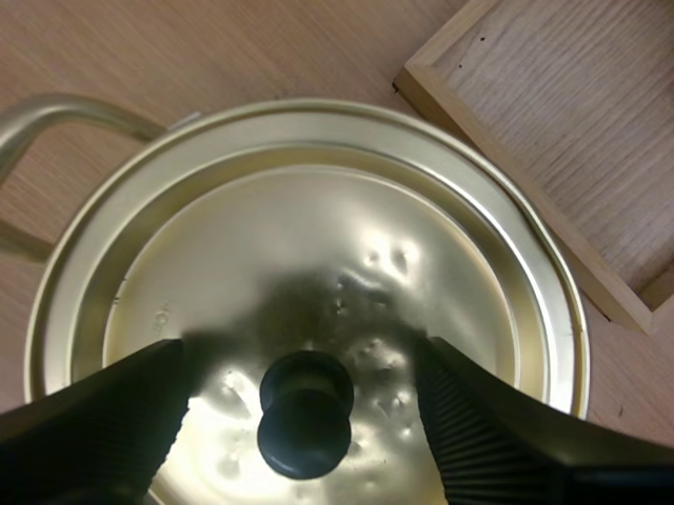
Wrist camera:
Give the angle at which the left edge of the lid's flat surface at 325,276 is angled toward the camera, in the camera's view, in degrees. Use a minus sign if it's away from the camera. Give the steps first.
Normal (right, down, forward): [0.00, 0.06, -1.00]
Result: -2
